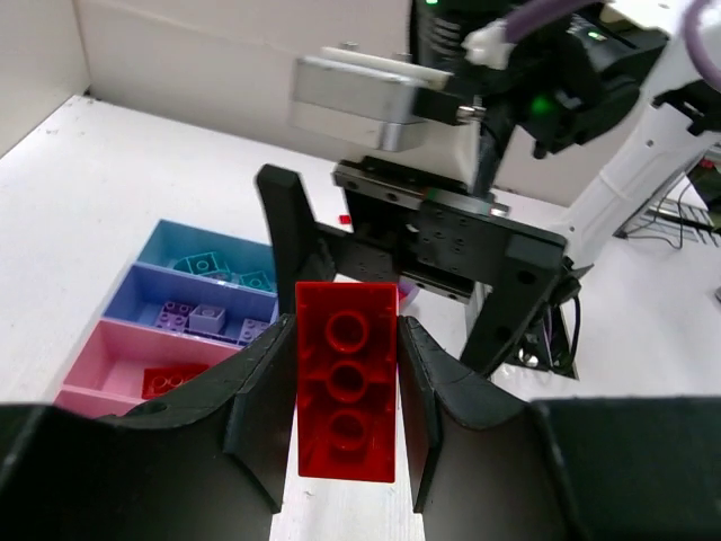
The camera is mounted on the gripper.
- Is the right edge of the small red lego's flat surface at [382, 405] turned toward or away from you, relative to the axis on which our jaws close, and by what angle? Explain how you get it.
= Normal (right, down, forward): [-0.13, 0.01, -0.99]
Line between the fingertips: [1.00, -0.01, -0.01]
Result: 7° toward
